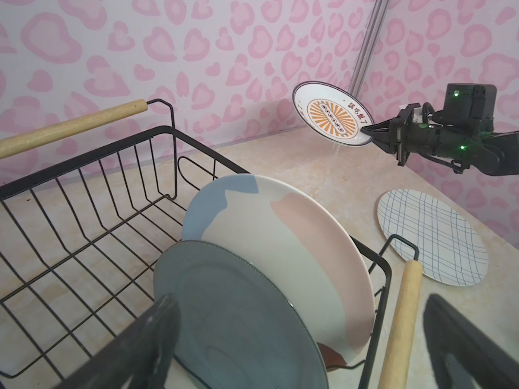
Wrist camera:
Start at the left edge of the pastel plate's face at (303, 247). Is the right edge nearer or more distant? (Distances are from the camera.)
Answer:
Nearer.
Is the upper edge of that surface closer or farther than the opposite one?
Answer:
Closer.
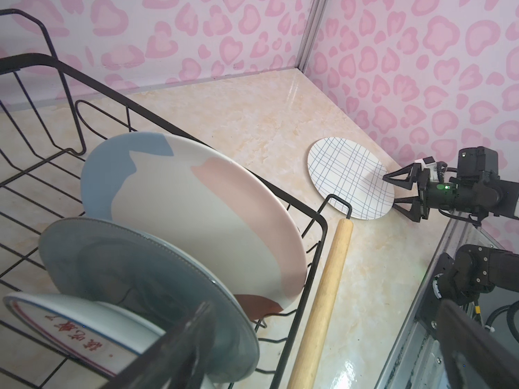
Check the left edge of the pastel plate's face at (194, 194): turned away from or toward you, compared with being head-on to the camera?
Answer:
Away.
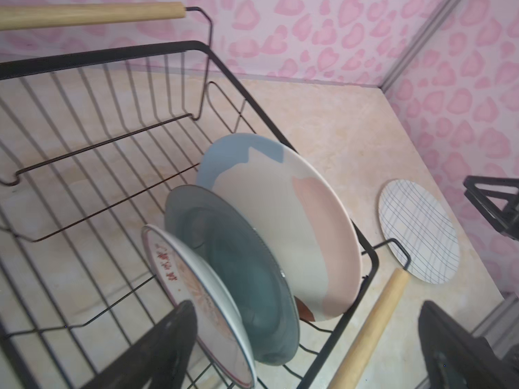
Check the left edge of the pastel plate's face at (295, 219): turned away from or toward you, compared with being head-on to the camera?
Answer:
Away.
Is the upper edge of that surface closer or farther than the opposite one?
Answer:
Closer.
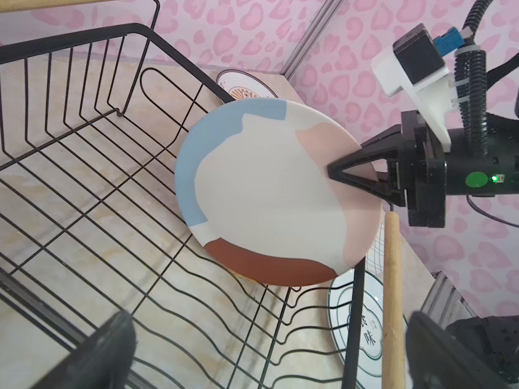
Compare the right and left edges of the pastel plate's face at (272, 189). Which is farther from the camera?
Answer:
Left.
